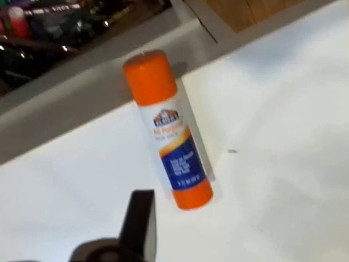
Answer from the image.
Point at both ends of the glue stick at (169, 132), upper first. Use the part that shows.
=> (138, 55) and (199, 207)
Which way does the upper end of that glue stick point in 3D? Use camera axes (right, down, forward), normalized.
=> x=-0.34, y=-0.87, z=-0.34
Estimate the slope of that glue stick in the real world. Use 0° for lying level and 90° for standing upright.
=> 1°
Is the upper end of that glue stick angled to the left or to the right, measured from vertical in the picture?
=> To the left
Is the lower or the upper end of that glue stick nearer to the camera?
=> The upper end
